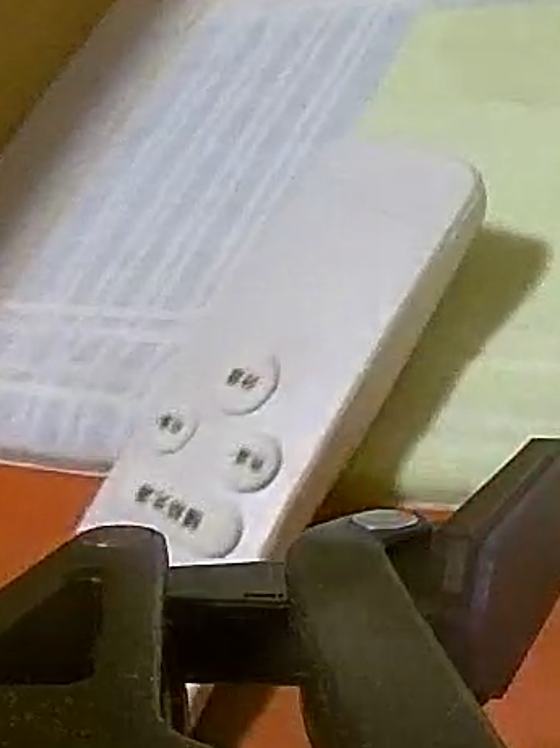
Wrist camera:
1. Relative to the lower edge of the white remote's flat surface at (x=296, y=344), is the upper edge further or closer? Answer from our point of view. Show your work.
Normal (right, down, forward): x=-0.39, y=-0.60, z=-0.69
Result: Further
